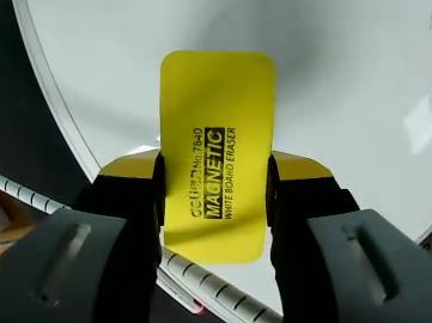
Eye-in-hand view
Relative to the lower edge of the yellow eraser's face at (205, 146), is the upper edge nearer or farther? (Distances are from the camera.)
Nearer

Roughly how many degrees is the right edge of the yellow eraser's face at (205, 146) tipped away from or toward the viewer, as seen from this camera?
Away by 2 deg

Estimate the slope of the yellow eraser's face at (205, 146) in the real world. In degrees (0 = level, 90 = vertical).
7 deg

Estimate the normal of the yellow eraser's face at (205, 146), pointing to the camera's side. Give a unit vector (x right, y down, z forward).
[0.07, 0.28, -0.96]

